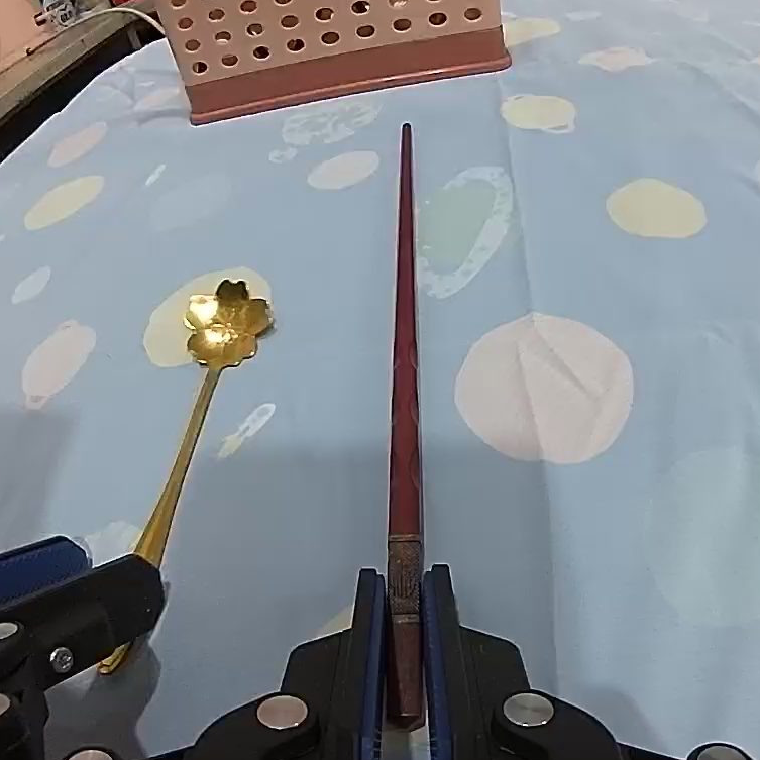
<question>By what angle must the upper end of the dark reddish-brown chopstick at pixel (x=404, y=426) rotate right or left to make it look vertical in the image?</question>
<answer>0 degrees</answer>
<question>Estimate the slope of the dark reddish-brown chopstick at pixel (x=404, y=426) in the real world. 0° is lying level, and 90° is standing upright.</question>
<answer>1 degree</answer>
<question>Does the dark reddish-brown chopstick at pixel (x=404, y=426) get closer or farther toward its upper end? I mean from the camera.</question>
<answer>Farther</answer>
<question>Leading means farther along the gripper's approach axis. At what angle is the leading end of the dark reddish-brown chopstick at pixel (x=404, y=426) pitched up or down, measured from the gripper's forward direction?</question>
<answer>Up by 37 degrees</answer>
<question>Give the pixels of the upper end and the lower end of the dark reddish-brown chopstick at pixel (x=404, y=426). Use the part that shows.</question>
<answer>(x=405, y=124) and (x=404, y=728)</answer>
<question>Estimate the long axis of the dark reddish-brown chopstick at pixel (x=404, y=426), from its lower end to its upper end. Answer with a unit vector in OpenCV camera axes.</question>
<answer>(0.03, -0.73, 0.69)</answer>
